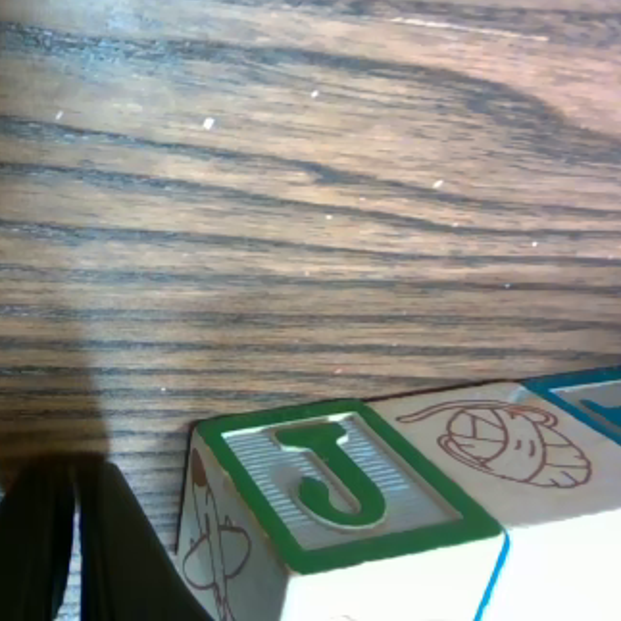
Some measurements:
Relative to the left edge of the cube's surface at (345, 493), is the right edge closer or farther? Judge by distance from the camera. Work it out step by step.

Normal (right, down, forward): x=0.16, y=-0.89, z=-0.42
Result: farther

